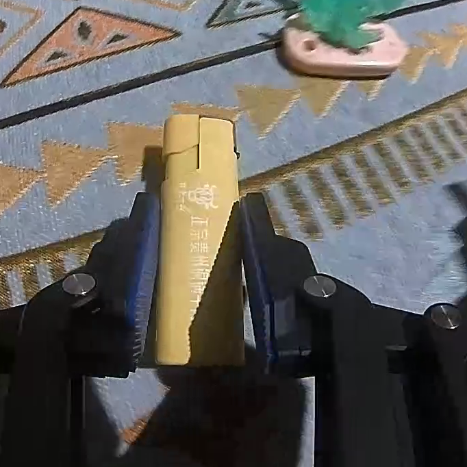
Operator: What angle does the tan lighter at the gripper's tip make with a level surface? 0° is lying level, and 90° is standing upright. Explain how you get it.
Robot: Ends: upper (199, 115); lower (196, 366)
Axis, lower to upper (right, down, forward): (-0.02, -0.96, 0.29)
Up: (0.08, -0.35, -0.93)
Result: 3°
